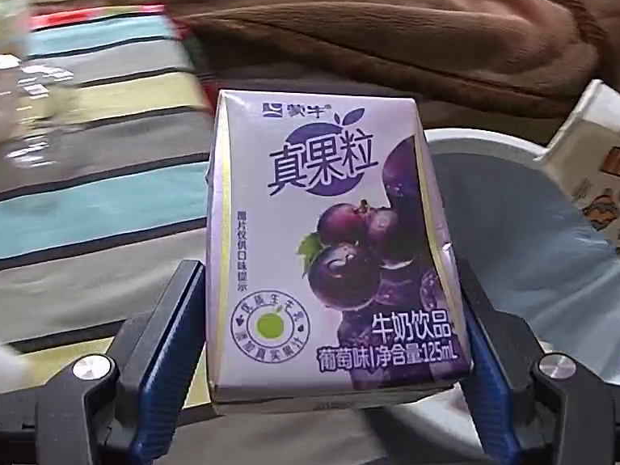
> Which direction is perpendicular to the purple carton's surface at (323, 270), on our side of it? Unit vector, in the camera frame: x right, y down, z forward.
[0.08, -0.38, -0.92]
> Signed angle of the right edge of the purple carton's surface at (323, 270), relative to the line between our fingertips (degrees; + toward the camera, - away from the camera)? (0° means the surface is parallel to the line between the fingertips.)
-5
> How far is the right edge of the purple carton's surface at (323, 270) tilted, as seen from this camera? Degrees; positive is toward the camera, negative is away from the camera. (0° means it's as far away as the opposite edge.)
-6
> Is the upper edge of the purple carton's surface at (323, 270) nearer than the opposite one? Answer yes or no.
No
